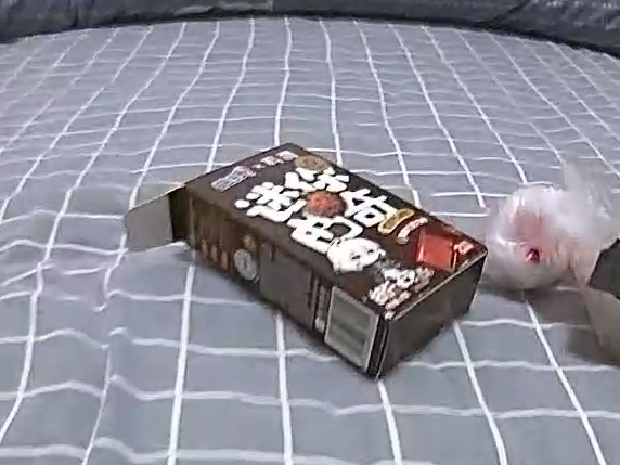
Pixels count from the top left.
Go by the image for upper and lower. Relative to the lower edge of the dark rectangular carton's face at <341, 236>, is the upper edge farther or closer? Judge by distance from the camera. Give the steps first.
Normal (right, down, forward): x=0.09, y=-0.82, z=-0.57
Result: Farther
